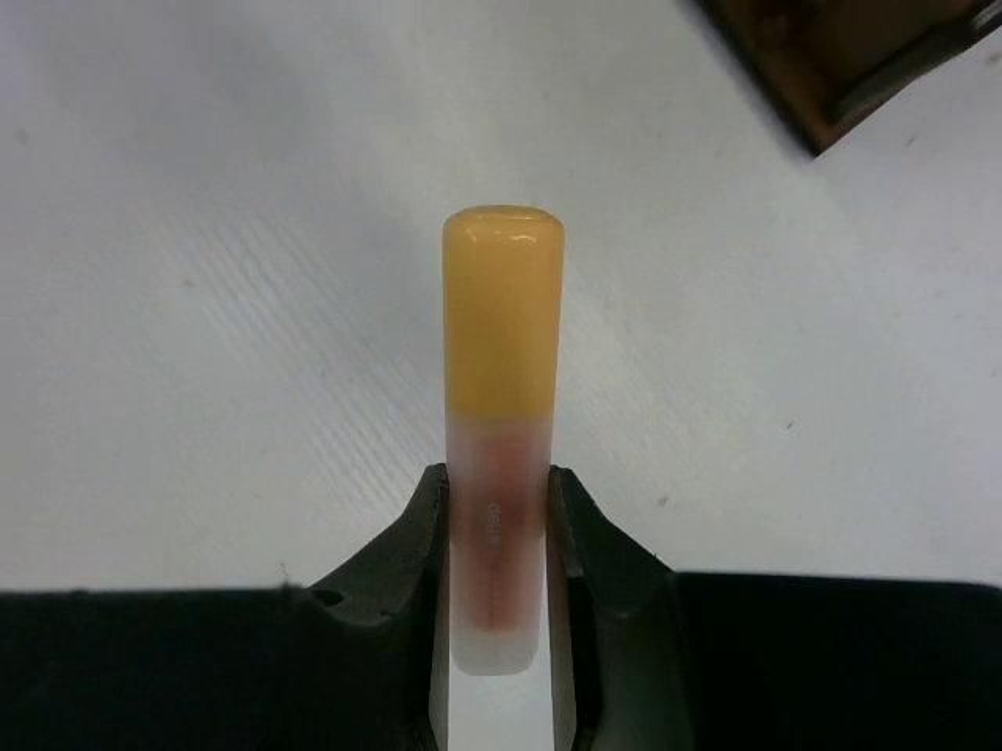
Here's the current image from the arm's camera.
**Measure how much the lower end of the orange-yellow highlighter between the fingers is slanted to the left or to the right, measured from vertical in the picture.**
1 deg to the left

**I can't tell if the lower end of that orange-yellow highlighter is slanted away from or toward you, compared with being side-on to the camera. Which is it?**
Away from me

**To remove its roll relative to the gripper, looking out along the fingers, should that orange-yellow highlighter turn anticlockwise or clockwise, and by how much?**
Turn it 2 deg anticlockwise

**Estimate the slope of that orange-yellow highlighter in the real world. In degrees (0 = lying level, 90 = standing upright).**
15 deg

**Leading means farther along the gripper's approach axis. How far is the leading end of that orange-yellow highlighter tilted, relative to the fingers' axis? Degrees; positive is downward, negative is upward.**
-62

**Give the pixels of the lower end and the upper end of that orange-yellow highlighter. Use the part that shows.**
(492, 673) and (502, 206)

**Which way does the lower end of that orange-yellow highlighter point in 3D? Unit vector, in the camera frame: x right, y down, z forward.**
[-0.02, 0.94, 0.34]

